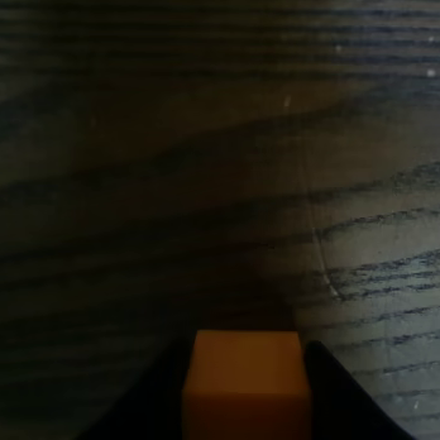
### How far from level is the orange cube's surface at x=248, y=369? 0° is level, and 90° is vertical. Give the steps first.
Normal (right, down, forward): [-0.01, -0.96, -0.29]
Up: [-0.06, 0.19, -0.98]
Result: 84°

